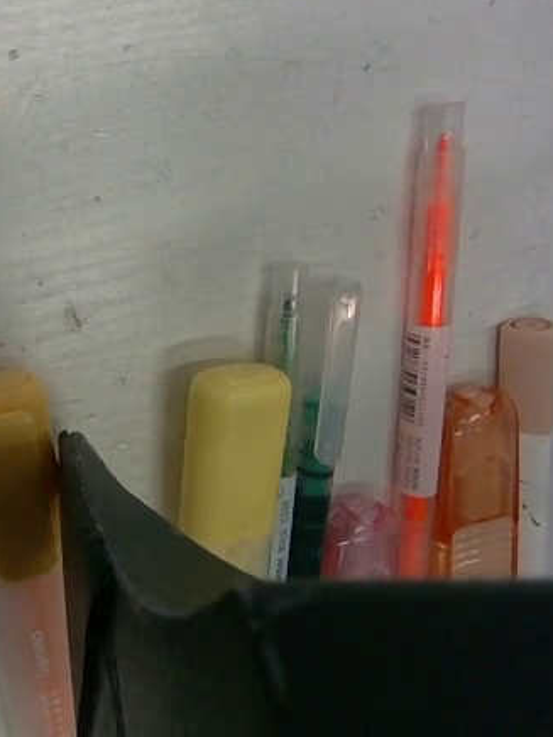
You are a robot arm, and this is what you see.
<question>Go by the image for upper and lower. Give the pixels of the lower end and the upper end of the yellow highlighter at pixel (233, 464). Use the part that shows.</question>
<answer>(226, 571) and (239, 362)</answer>
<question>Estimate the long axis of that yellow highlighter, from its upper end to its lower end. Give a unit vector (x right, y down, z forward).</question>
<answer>x=-0.08, y=0.94, z=0.32</answer>
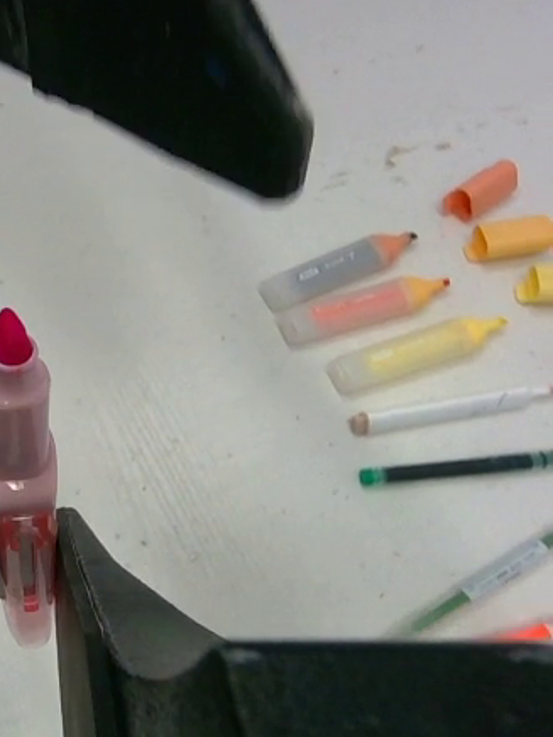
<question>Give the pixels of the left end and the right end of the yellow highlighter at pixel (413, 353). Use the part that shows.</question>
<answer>(331, 382) and (506, 319)</answer>
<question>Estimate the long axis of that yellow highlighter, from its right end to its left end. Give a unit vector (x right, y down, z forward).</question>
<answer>x=-0.90, y=0.34, z=-0.28</answer>
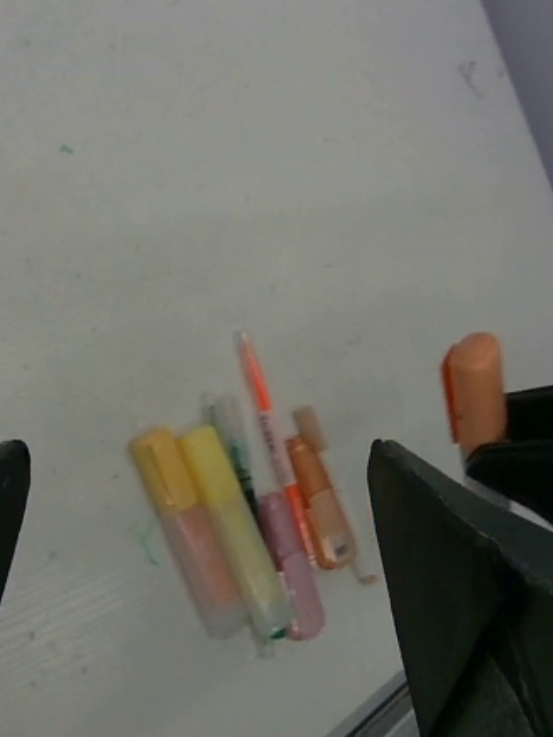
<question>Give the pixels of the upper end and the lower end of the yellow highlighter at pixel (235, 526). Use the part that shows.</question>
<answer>(196, 427) and (278, 633)</answer>
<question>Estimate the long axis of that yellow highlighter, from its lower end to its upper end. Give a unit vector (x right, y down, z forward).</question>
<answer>x=-0.37, y=-0.93, z=-0.01</answer>
